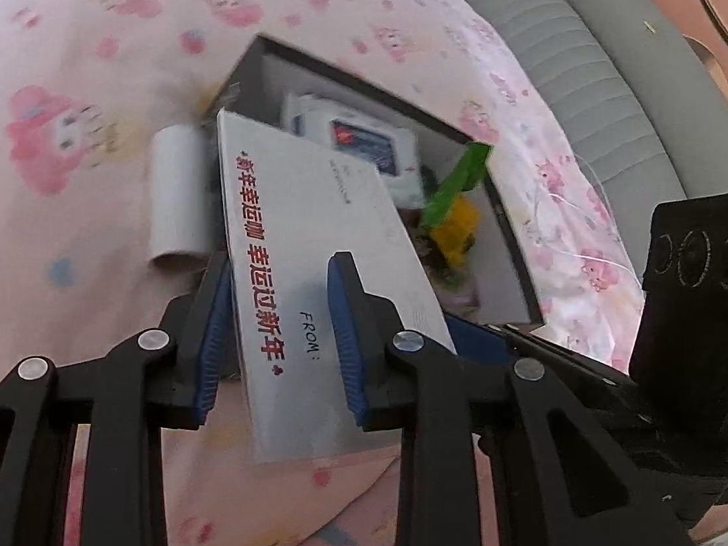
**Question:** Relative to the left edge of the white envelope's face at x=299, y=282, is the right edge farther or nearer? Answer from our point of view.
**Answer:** Farther

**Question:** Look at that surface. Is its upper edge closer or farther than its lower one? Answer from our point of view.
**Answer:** Farther

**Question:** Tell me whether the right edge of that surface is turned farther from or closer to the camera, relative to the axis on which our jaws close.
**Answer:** Farther

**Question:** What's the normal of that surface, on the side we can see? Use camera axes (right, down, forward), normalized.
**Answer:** [0.57, -0.51, -0.64]

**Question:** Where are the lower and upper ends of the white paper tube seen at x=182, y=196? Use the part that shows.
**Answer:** x=185, y=269 and x=182, y=122

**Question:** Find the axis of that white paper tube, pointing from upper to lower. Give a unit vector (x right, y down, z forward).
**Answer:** [0.22, 0.94, -0.26]

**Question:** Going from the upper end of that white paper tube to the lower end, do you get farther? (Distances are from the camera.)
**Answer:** No

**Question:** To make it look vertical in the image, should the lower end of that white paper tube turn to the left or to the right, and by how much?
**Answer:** Turn it 1 degree left

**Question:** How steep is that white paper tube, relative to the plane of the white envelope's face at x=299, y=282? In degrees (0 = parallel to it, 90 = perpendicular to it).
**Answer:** 11 degrees

